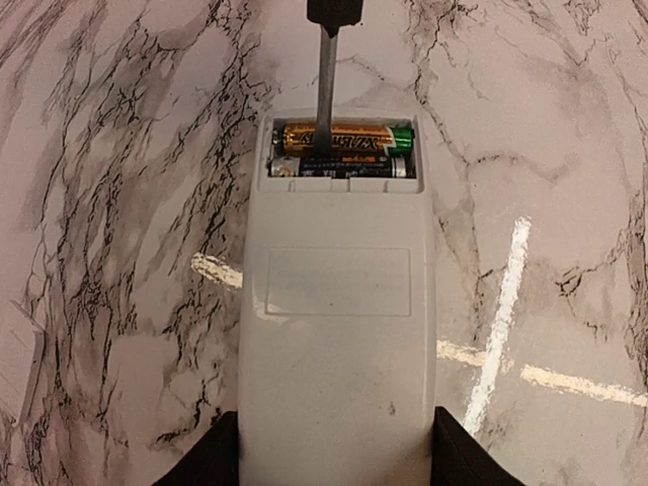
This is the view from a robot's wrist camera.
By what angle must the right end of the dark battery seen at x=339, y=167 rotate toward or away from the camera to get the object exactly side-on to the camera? turn it away from the camera by 2°
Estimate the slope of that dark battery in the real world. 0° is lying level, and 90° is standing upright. 1°
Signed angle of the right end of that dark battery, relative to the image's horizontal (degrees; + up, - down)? 0
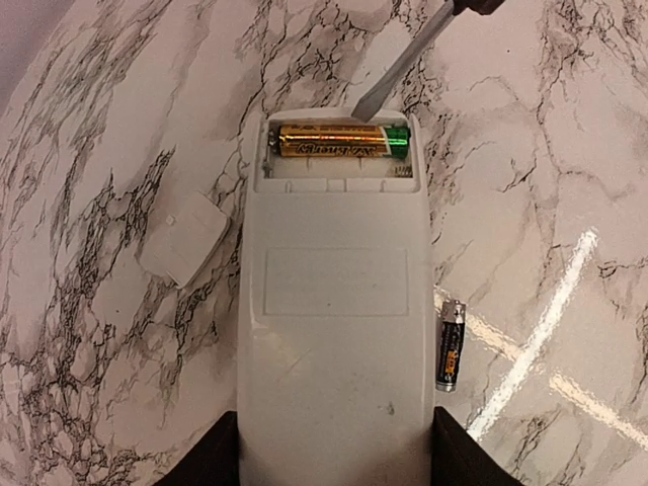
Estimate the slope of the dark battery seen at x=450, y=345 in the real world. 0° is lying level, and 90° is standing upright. 3°
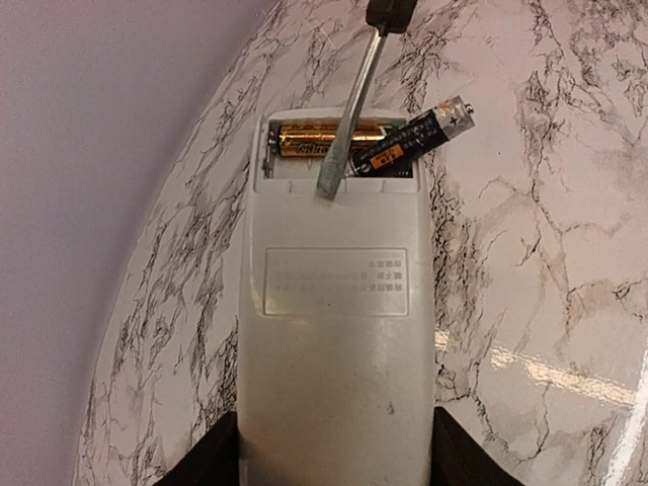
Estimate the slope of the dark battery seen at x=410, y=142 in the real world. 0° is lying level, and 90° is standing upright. 6°
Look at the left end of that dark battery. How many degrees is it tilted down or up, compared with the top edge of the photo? down by 31°
